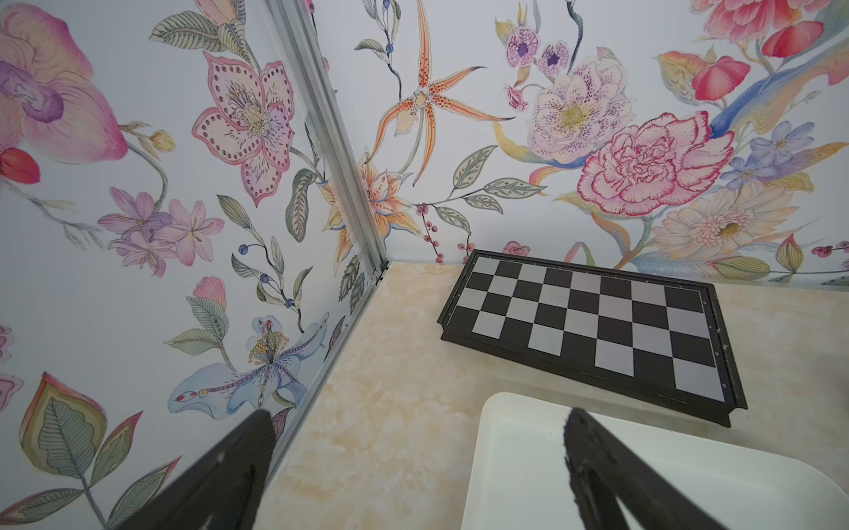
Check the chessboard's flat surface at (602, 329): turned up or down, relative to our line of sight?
up
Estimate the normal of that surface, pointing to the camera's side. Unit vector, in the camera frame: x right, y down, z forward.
[-0.19, -0.75, -0.63]
